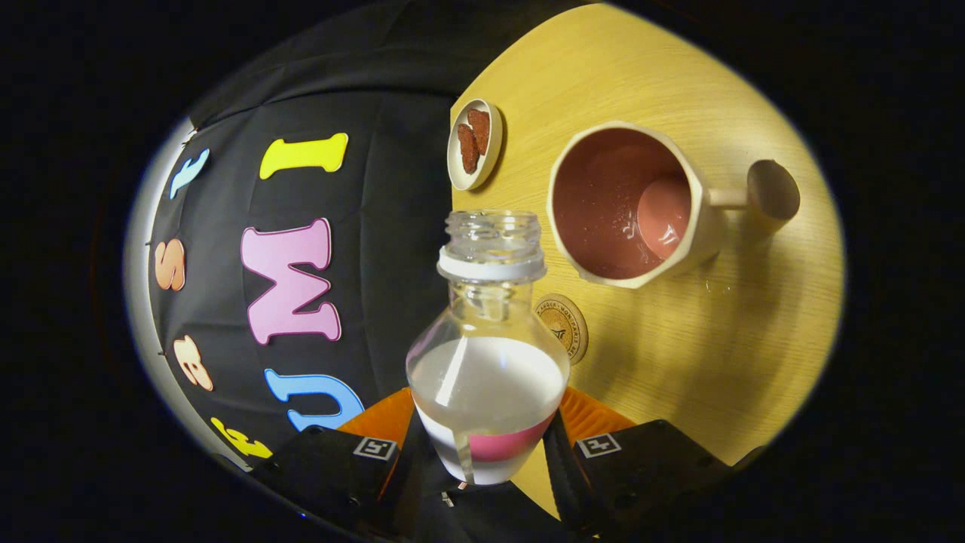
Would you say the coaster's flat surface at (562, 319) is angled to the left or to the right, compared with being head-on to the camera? To the left
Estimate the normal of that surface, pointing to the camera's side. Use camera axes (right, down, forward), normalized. [-0.88, -0.08, -0.47]
